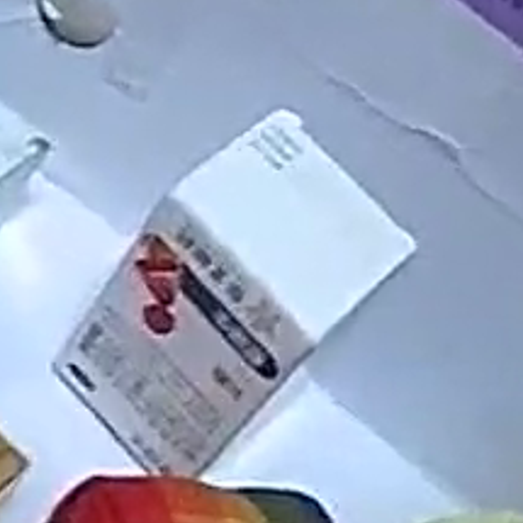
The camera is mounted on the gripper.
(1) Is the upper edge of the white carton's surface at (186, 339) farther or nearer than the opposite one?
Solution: nearer
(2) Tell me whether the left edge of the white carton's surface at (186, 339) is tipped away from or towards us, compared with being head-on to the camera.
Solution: away
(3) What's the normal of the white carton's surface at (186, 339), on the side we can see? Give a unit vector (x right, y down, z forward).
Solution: [-0.55, 0.46, -0.70]
